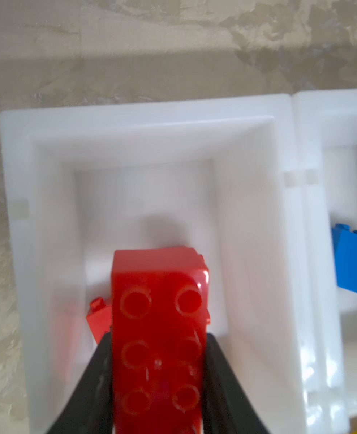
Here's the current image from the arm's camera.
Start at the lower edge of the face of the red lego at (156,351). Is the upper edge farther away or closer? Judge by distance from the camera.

Closer

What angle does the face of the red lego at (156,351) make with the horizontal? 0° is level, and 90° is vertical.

7 degrees

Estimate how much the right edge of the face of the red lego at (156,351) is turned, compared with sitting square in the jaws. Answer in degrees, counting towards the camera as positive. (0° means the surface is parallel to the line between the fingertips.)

-2

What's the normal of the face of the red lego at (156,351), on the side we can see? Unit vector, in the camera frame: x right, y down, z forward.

x=0.12, y=0.11, z=-0.99

